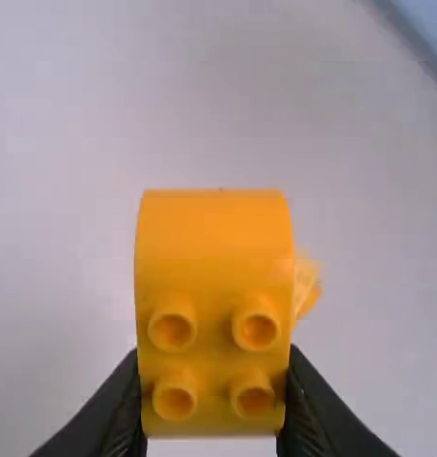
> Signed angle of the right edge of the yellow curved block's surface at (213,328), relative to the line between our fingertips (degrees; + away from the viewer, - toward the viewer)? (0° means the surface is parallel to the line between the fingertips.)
2
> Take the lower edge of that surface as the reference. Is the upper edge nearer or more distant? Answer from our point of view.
Nearer.
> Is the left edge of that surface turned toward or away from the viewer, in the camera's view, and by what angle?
Toward the viewer by 2 degrees.
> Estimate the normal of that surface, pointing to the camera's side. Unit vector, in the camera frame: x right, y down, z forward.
(0.05, 0.18, -0.98)
